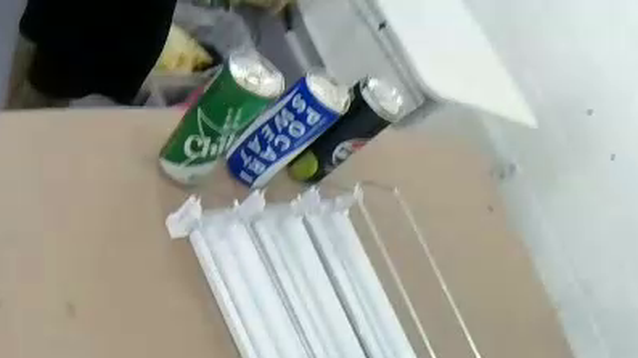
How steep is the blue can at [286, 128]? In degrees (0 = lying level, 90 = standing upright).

88°

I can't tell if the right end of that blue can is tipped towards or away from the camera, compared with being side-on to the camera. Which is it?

towards

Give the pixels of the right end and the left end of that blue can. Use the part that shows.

[340, 80] and [235, 178]

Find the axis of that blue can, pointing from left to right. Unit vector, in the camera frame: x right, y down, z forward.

x=0.65, y=-0.54, z=-0.54

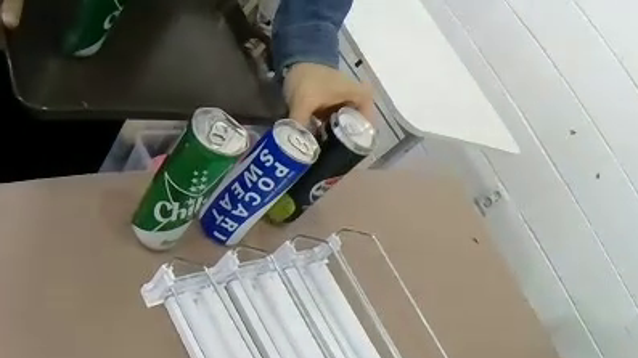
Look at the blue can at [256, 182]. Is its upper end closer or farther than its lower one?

closer

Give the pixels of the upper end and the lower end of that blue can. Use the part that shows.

[306, 129] and [209, 237]

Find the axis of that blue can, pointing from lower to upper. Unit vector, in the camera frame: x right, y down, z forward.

x=0.62, y=-0.61, z=-0.49

